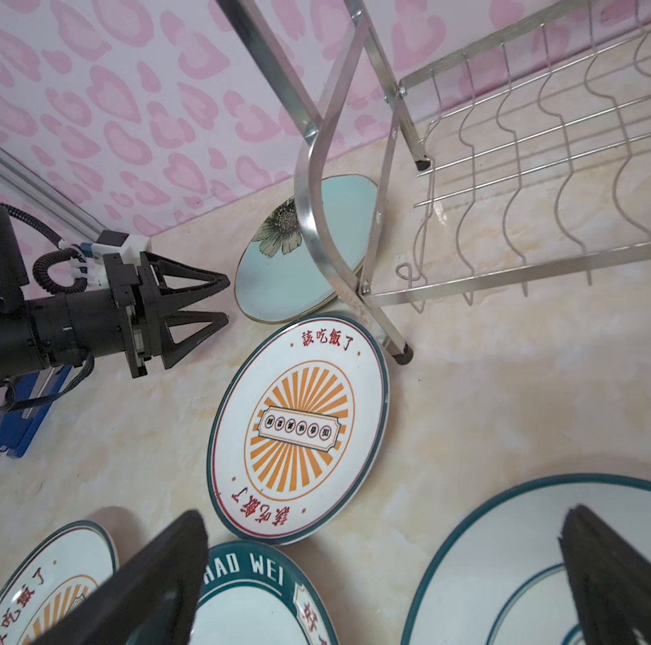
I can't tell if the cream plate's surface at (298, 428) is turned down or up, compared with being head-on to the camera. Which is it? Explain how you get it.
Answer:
Normal (right, down, forward): [-0.55, -0.53, -0.65]
Result: Up.
